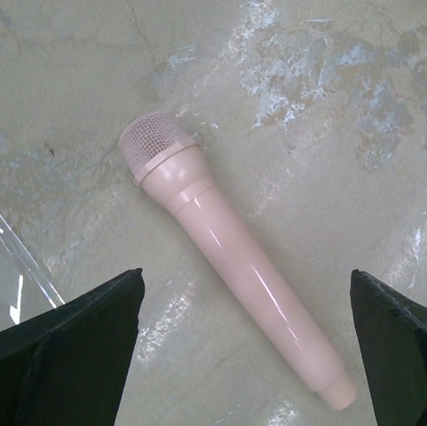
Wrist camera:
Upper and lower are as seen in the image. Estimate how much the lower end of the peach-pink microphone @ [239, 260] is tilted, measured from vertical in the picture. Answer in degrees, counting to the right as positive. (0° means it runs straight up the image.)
37
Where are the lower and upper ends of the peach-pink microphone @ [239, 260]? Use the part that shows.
[348, 405] and [135, 120]
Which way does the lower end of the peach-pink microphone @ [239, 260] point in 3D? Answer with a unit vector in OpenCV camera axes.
[0.59, 0.80, -0.01]
